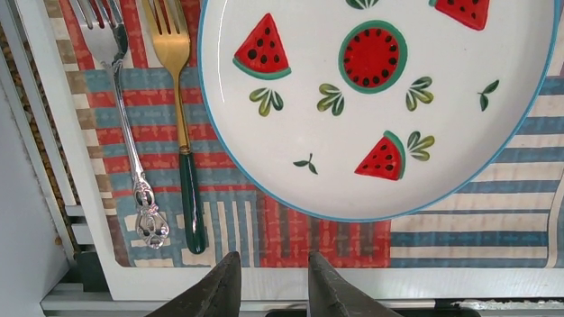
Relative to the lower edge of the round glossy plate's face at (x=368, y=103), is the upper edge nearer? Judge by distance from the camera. Yes
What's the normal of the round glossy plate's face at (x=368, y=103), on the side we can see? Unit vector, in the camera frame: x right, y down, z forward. [-0.02, 0.30, -0.95]
